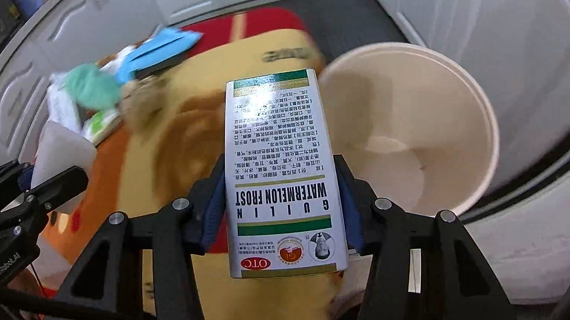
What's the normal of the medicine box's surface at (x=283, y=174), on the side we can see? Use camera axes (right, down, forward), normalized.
(-0.07, -0.30, -0.95)

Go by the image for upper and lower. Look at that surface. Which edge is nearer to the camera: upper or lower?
the lower edge

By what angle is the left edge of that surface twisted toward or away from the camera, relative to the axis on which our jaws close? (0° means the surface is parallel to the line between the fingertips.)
away from the camera by 6 degrees

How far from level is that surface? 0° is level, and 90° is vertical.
9 degrees

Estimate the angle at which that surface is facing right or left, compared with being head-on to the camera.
left by 5 degrees

